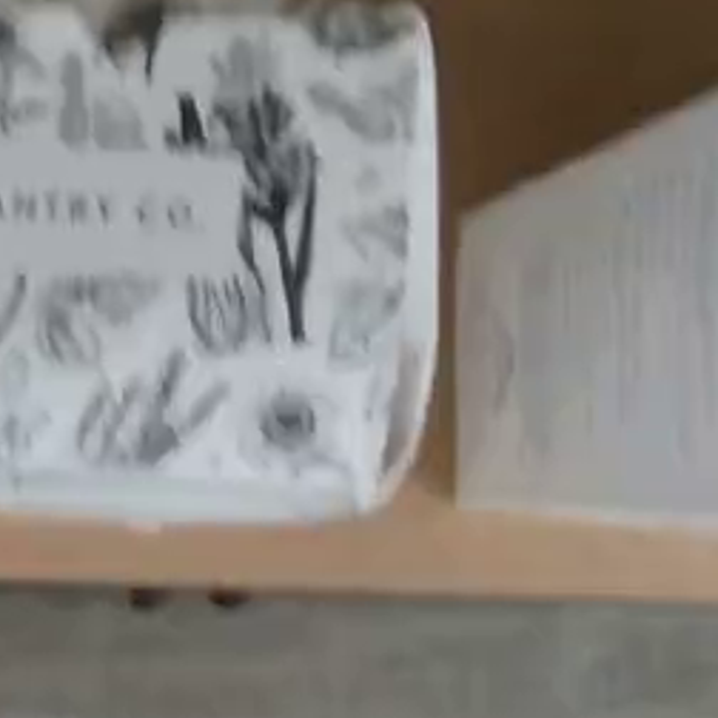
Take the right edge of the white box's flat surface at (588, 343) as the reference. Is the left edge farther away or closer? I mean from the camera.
Farther away.
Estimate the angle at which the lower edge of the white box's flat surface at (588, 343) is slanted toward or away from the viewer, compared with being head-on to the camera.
Toward by 3 degrees.
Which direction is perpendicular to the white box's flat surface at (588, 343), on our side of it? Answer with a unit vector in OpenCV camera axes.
[-0.97, -0.01, -0.24]
